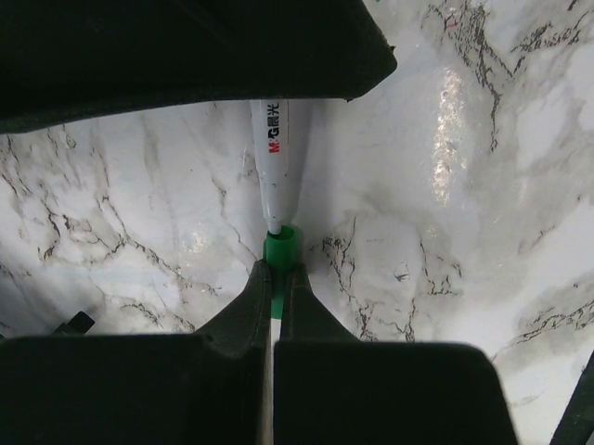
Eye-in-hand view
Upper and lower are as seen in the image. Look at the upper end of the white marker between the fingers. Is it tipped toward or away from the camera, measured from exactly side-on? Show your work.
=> Ends: upper (268, 100); lower (276, 234)
Axis, lower to upper (right, down, forward): (0.01, -0.67, -0.74)
Result: toward
